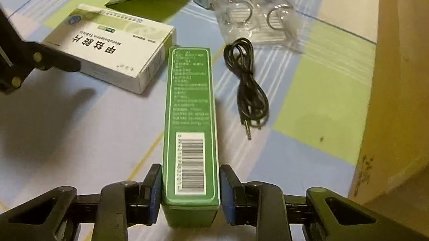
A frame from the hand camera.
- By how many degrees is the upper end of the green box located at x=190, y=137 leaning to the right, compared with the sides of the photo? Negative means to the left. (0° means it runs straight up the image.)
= -1
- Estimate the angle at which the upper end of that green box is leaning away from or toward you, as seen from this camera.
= 33° away
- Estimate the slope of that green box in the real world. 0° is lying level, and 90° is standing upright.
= 3°
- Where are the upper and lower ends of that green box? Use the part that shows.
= x=189, y=47 and x=191, y=227
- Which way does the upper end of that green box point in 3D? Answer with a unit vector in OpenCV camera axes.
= x=-0.06, y=-0.84, z=0.54
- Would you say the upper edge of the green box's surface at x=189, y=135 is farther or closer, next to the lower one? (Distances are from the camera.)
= farther
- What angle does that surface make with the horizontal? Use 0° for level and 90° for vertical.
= 3°
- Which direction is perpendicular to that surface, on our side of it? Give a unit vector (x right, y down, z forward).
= x=0.04, y=-0.54, z=-0.84
